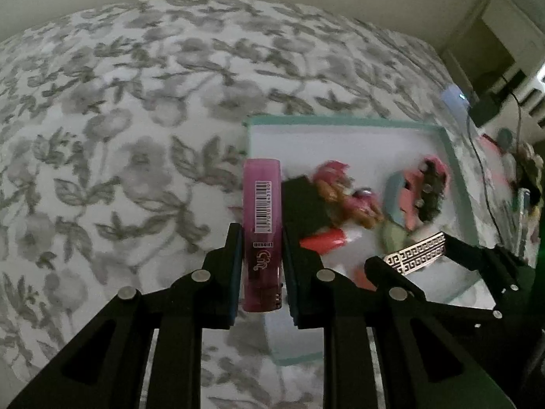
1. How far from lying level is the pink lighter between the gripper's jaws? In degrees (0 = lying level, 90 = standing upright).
11°
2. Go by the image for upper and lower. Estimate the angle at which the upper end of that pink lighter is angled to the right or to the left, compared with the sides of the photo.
0°
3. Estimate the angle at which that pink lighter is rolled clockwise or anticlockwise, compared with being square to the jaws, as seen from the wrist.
0°
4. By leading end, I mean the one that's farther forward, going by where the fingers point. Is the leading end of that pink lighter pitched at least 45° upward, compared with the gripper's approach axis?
Yes
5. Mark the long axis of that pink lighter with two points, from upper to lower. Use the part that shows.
(263, 158) and (262, 311)
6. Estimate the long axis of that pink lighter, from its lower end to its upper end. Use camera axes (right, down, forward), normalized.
x=0.00, y=-1.00, z=0.07
